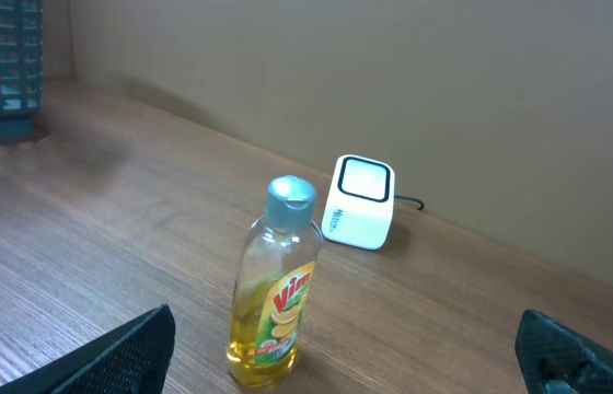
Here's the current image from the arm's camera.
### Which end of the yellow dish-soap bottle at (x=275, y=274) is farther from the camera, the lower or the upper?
the lower end

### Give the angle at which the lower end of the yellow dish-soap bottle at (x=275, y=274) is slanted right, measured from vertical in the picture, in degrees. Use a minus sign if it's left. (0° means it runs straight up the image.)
-10

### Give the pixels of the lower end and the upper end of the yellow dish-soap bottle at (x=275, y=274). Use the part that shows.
(x=255, y=386) and (x=293, y=176)

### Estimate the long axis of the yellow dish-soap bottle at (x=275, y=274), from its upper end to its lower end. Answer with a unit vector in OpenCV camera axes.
(-0.18, 0.92, 0.36)

